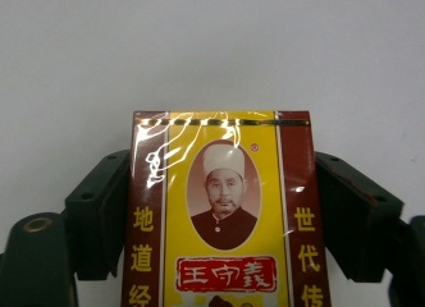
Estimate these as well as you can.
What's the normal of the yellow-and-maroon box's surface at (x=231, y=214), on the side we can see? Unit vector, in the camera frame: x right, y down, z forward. x=0.06, y=-0.28, z=-0.96
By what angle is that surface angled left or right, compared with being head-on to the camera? right by 7 deg
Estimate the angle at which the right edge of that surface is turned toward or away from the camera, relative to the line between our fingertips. toward by 1 deg
